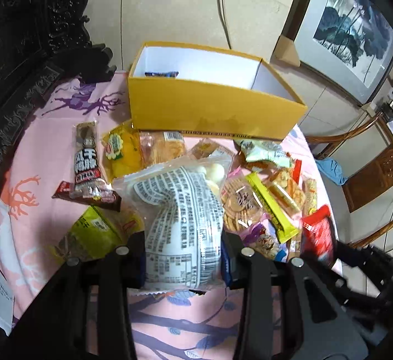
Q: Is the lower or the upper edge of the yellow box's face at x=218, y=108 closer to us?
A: Upper
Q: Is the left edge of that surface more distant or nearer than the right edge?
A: Nearer
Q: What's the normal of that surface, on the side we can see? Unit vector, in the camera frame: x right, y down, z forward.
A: x=0.10, y=0.89, z=-0.45
